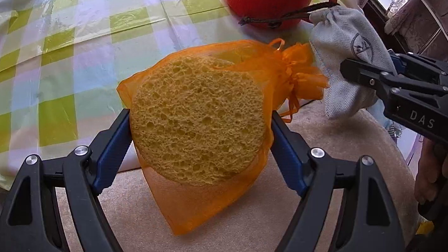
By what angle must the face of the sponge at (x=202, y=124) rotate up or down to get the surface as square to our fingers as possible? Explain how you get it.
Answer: Normal (right, down, forward): [0.14, 0.00, -0.99]
Fingers: [-0.13, -0.57, 0.81]
Result: turn it 35° down
